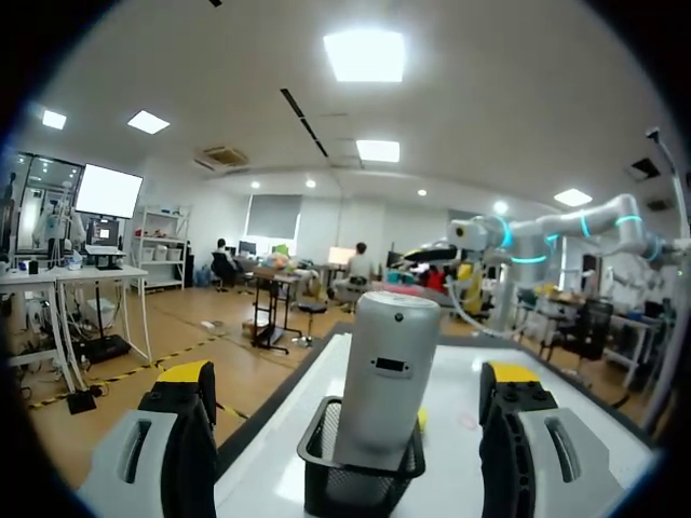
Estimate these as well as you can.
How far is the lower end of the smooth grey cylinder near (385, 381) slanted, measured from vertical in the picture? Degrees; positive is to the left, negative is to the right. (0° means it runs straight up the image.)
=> 12
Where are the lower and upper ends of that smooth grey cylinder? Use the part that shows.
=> (364, 467) and (400, 293)
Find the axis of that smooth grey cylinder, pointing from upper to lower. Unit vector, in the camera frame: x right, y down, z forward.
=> x=-0.12, y=0.99, z=-0.02
